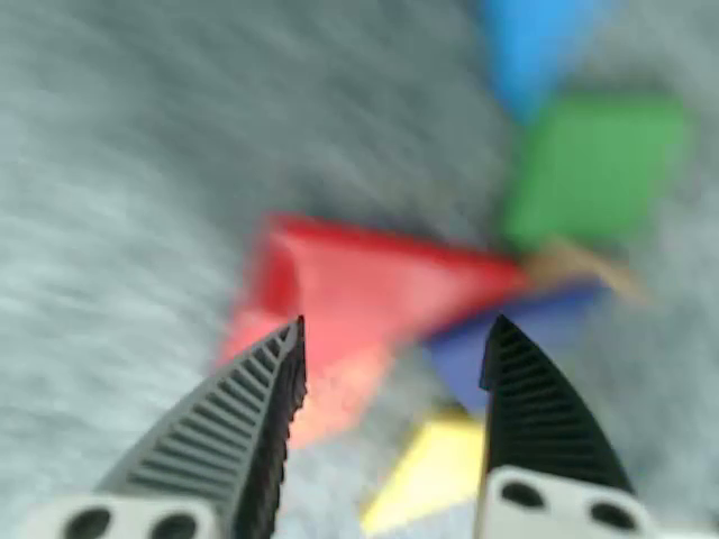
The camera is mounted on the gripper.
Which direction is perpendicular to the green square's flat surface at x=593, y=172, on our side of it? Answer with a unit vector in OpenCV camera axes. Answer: x=0.19, y=0.52, z=-0.83
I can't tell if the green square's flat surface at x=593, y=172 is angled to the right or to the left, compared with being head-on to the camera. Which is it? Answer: Right
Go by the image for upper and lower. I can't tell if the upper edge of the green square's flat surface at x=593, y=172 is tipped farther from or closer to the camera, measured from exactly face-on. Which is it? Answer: Closer
